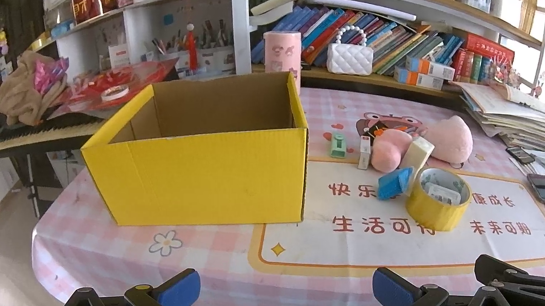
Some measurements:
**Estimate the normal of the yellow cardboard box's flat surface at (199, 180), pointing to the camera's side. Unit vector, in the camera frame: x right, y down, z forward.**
(0.00, 0.53, -0.85)

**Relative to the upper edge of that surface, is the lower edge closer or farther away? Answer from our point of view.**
Farther away

